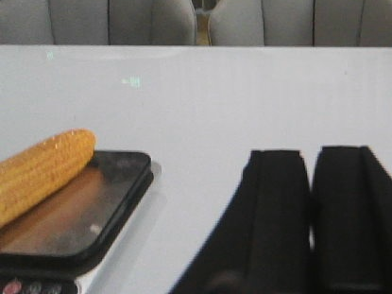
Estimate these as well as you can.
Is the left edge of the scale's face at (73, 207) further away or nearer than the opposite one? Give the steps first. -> Normal (right, down, forward): x=-0.12, y=-0.86, z=-0.50
Result: further away
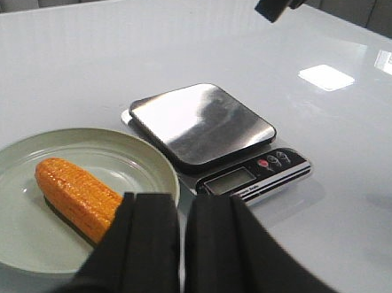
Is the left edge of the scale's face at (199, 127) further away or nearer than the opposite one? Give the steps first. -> Normal (right, down, forward): x=0.11, y=-0.80, z=-0.60
Result: nearer
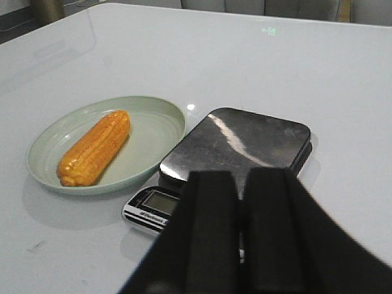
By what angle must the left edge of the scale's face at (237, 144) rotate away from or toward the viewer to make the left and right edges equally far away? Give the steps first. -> Normal (right, down, forward): x=-0.14, y=-0.79, z=-0.59
Result: turn it toward the viewer by 8 deg
